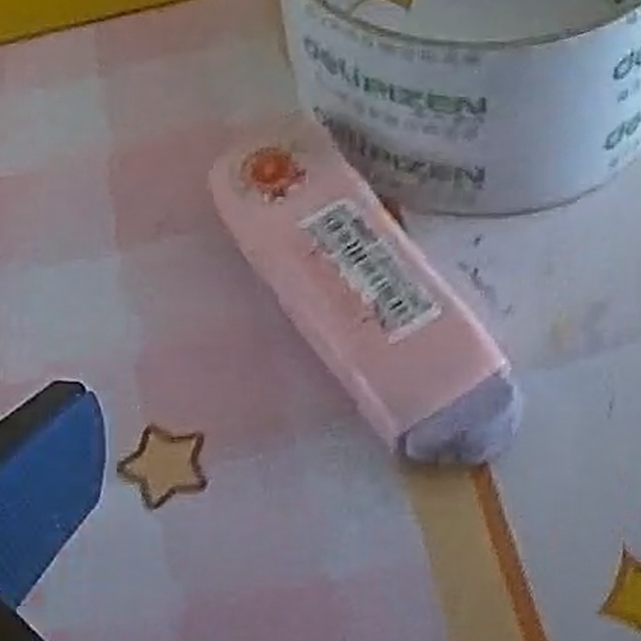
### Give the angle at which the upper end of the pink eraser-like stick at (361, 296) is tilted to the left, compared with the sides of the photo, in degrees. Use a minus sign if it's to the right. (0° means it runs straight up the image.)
38

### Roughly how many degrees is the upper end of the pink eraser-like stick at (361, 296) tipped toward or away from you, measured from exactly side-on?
26° away

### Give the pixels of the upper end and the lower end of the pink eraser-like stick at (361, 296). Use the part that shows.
(236, 132) and (489, 458)

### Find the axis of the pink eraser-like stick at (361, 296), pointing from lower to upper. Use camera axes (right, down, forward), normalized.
(-0.54, -0.73, 0.42)

